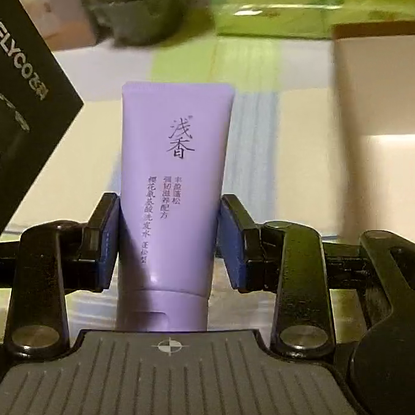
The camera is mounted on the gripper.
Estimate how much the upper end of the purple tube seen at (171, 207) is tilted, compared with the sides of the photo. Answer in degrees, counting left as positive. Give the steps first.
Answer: Ends: upper (182, 80); lower (161, 333)
Result: -5
